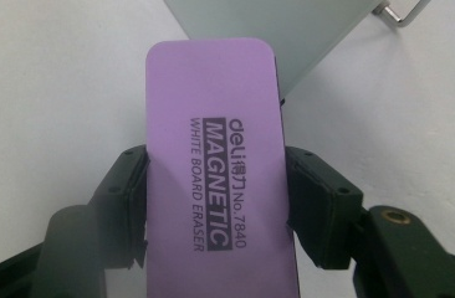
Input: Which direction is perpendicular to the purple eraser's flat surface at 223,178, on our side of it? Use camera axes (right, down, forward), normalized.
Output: [0.11, -0.18, -0.98]
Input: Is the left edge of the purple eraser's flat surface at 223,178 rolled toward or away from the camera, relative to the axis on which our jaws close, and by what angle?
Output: away from the camera by 2°
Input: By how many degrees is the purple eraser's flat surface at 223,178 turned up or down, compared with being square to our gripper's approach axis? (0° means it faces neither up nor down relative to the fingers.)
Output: up by 28°
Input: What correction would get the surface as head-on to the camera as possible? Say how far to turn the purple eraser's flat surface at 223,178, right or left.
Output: turn it left by 5°
